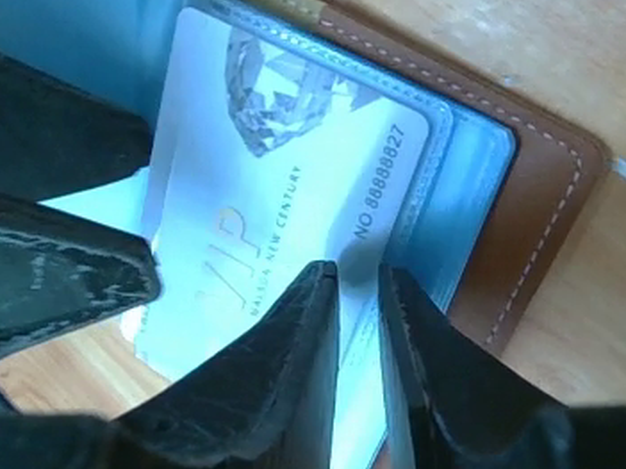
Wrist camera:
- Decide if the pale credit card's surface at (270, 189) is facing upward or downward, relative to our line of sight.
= Down
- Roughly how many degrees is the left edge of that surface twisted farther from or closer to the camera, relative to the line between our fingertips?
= Farther by 26°
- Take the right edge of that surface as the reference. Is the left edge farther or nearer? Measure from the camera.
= Farther
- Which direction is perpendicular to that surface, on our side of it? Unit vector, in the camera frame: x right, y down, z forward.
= (-0.51, 0.34, -0.79)
